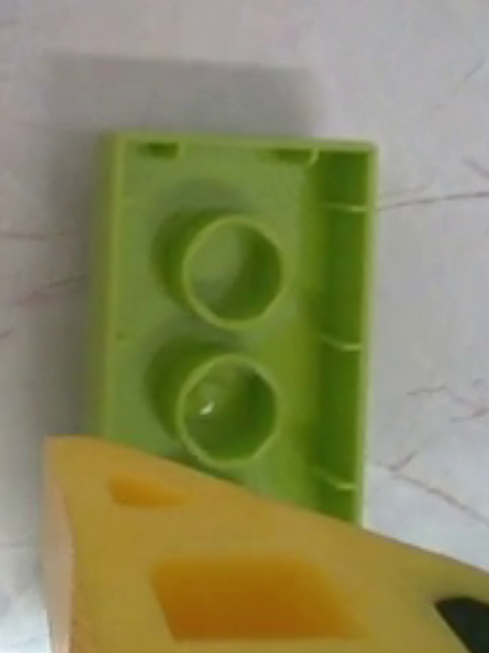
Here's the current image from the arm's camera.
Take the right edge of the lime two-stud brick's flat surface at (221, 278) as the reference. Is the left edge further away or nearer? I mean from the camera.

Nearer.

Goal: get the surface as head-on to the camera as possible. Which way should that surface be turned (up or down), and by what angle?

Turn it 7° up.

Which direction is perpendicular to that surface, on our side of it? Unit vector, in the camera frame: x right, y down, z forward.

[0.42, 0.15, -0.90]

